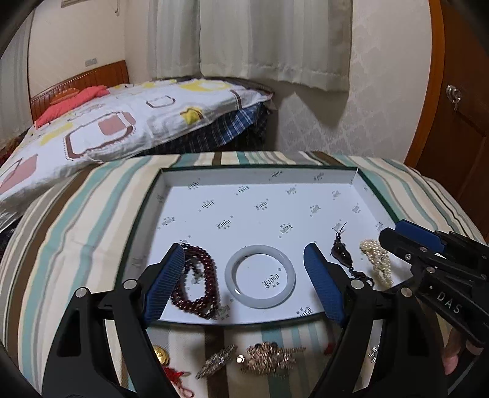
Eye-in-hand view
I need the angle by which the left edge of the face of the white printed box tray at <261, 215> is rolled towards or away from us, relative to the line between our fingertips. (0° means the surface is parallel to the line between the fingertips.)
1° towards
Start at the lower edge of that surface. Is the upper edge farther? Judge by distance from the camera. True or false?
True
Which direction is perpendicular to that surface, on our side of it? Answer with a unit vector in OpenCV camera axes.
x=0.03, y=-0.75, z=-0.67
